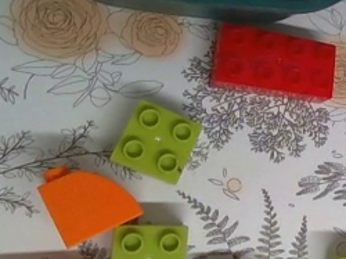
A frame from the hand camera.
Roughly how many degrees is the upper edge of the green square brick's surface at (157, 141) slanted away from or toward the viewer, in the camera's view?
4 degrees away from the viewer.
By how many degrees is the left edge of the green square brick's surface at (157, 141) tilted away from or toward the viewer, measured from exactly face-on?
5 degrees toward the viewer.
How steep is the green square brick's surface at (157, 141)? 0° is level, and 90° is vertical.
1 degree.
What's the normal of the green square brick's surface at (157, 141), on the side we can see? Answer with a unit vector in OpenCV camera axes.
(0.12, -0.09, -0.99)
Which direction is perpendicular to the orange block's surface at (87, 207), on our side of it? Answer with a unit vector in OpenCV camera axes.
(0.10, -0.09, -0.99)
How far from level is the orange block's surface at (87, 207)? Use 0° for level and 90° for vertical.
1 degree.
